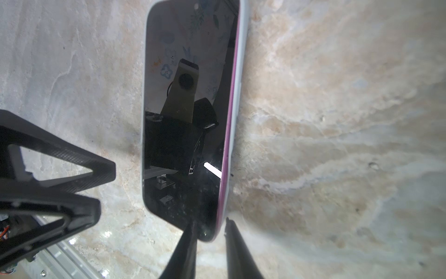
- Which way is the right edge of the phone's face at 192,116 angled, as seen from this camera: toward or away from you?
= toward
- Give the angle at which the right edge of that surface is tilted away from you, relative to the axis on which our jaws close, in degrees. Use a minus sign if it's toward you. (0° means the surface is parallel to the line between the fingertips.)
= -19
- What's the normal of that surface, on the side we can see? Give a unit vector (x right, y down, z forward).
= (-0.24, 0.11, -0.96)
